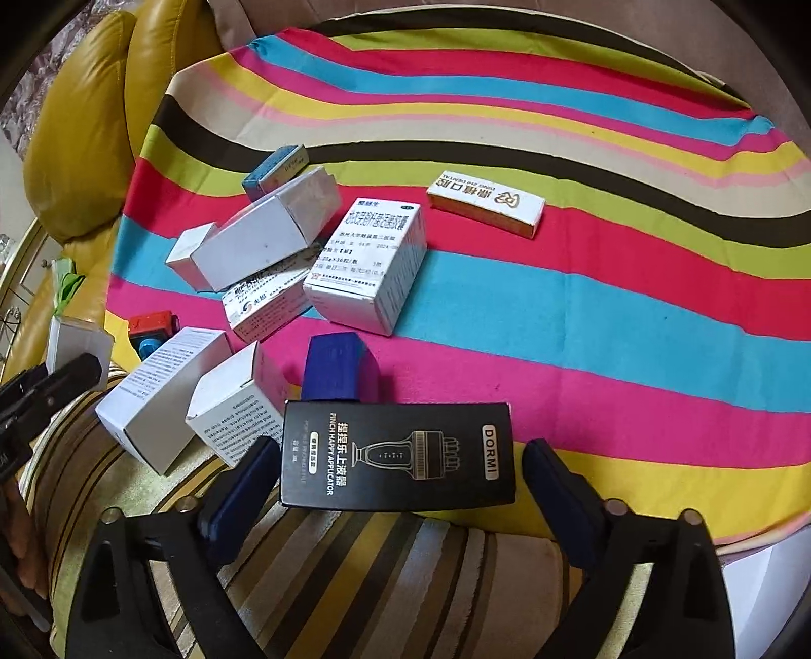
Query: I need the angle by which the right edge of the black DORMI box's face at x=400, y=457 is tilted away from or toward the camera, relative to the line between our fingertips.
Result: 3° away from the camera
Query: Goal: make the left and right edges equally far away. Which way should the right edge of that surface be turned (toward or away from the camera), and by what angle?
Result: turn it 3° toward the camera
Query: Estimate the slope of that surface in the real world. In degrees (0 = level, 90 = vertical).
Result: 12°
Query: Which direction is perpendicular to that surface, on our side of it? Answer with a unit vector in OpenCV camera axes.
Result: (0.06, -0.51, -0.86)
